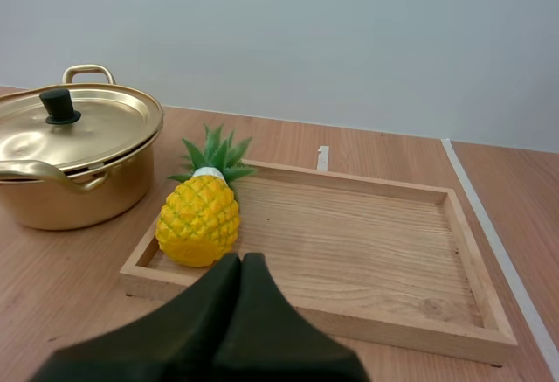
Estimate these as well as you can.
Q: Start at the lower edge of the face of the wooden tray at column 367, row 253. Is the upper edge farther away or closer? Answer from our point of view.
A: farther away
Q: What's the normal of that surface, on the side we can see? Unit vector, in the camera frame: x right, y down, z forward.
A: [0.05, -0.78, -0.63]
